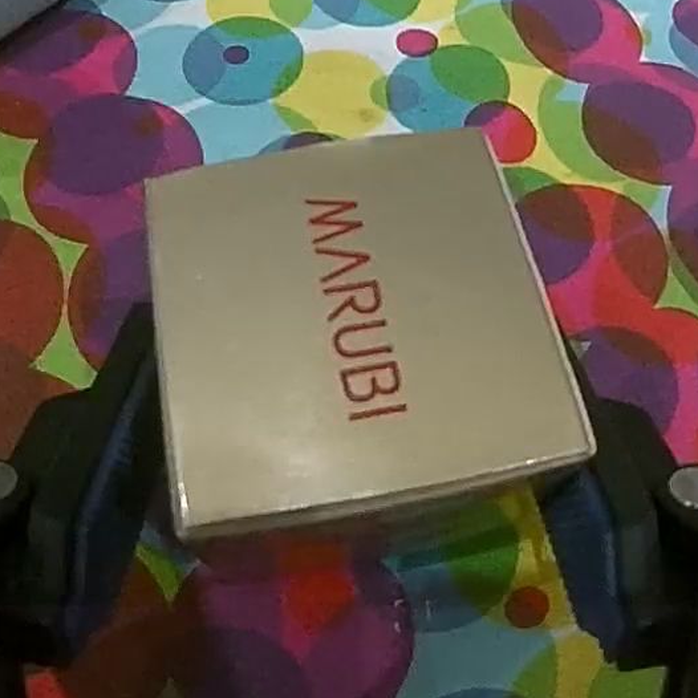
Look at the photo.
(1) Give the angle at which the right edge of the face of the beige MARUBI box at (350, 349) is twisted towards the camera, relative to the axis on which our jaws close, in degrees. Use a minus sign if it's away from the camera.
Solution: 1
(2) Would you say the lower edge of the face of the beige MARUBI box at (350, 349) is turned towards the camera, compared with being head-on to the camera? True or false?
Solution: True.
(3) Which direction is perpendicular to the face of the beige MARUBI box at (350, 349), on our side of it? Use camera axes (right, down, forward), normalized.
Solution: x=0.00, y=-0.37, z=-0.93
